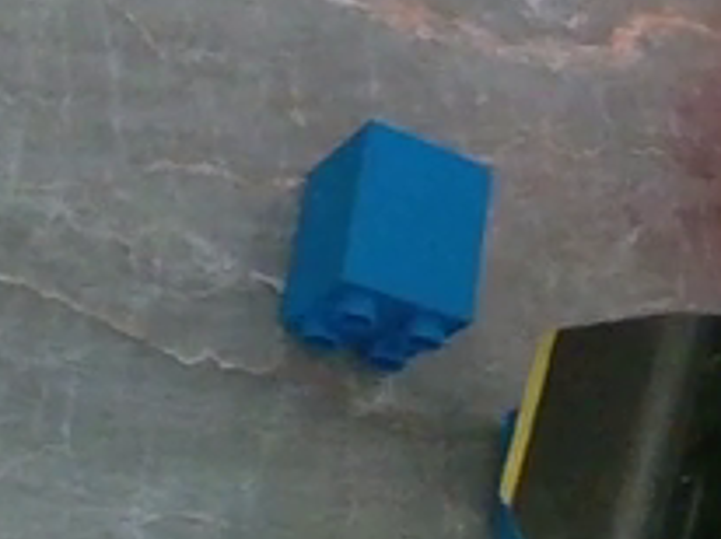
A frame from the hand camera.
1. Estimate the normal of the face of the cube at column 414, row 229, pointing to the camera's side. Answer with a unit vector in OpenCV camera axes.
x=0.45, y=-0.31, z=-0.84
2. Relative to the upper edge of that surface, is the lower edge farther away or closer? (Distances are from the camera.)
Closer
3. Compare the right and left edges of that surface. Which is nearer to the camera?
The left edge
